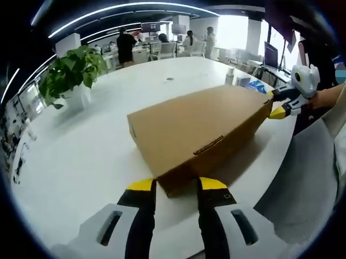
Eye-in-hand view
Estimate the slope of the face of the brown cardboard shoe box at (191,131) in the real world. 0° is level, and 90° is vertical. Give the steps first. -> Normal (right, down, forward): (-0.14, -0.78, -0.61)
Up: (-0.04, -0.70, -0.72)
Result: 10 degrees
